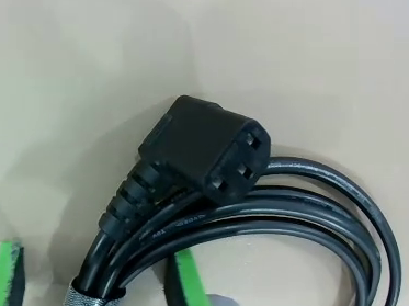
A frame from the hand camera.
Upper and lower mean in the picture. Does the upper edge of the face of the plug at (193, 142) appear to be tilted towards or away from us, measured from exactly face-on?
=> away
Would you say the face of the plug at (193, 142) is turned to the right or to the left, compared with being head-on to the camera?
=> left
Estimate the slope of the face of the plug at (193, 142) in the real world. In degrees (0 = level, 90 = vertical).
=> 72°
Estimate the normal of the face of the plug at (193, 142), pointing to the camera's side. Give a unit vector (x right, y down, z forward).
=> [-0.57, -0.49, -0.66]
